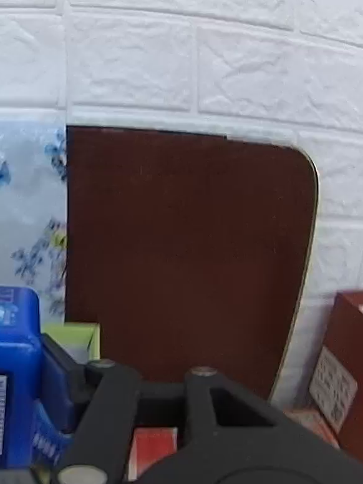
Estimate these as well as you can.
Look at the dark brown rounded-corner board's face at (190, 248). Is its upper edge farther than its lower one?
No.

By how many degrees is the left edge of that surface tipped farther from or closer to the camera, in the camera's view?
17 deg closer to the camera.

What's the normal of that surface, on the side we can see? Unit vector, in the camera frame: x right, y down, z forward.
x=0.26, y=0.28, z=-0.92

